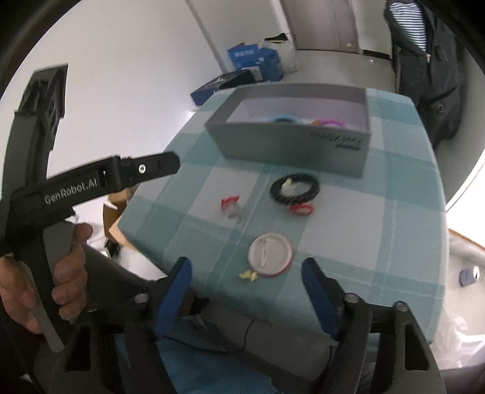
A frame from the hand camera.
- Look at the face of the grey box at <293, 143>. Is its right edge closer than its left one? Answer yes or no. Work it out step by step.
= Normal (right, down, forward): [-0.41, 0.83, -0.39]
Result: Yes.
